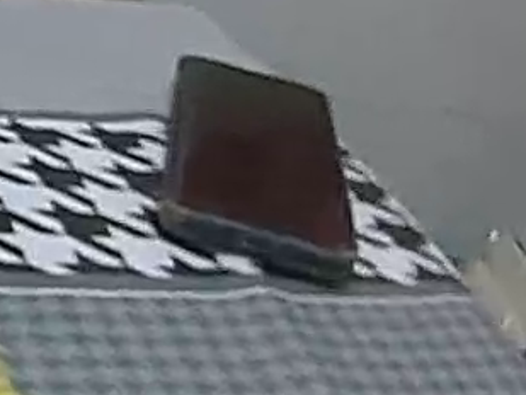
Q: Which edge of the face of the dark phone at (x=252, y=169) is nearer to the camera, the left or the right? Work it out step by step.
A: Normal (right, down, forward): [0.26, -0.86, -0.43]
Result: left
